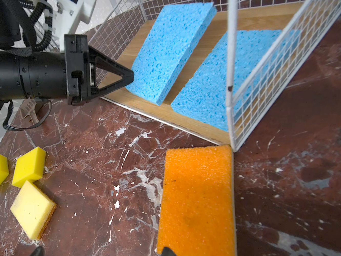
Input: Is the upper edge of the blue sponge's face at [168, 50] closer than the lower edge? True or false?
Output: false
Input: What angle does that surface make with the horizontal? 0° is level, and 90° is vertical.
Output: 14°
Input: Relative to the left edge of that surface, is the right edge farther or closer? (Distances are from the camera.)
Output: closer
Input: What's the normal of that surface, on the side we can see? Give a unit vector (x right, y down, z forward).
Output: [-0.38, -0.32, -0.87]
